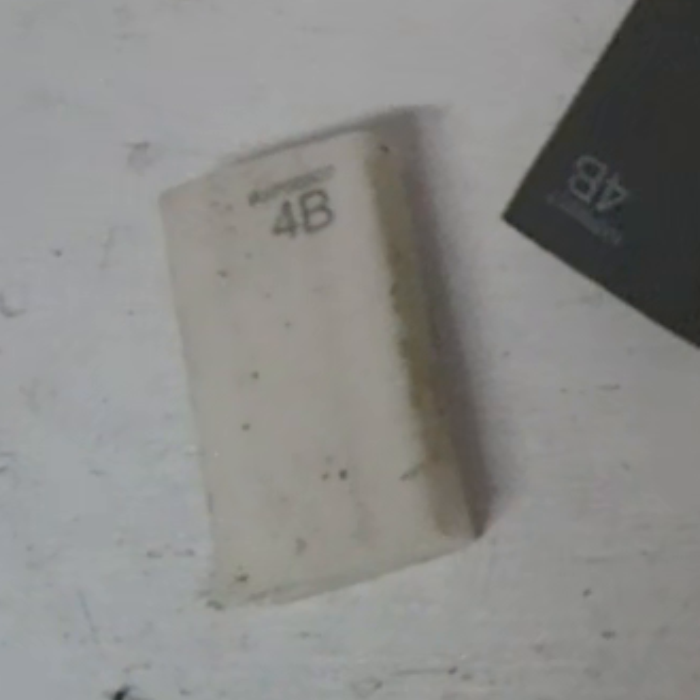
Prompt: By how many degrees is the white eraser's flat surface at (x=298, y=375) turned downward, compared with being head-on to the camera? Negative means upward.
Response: -11

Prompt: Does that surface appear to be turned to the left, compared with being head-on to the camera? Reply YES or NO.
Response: YES

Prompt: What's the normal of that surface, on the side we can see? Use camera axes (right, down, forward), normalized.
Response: x=-0.47, y=-0.18, z=-0.87

